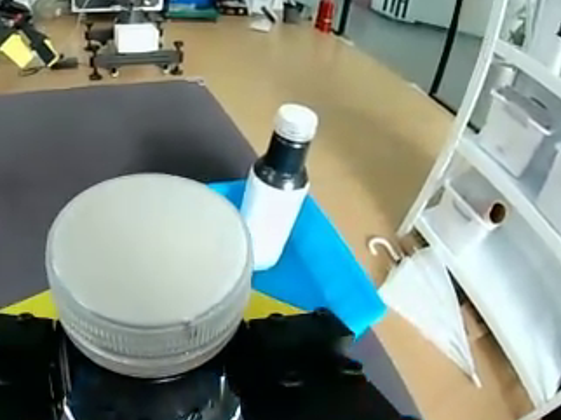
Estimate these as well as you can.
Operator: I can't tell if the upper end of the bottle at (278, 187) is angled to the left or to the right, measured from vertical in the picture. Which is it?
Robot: Right.
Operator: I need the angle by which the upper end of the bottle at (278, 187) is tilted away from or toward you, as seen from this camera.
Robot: 33 degrees toward.
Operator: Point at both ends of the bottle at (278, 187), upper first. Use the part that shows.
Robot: (294, 104) and (257, 269)
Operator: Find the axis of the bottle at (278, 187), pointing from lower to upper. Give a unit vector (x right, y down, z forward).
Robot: [0.20, -0.80, -0.56]
